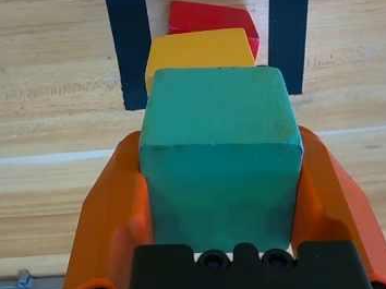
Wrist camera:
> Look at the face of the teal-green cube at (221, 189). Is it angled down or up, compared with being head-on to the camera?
down
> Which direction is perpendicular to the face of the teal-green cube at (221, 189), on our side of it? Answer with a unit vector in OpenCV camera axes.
x=-0.01, y=0.58, z=-0.82
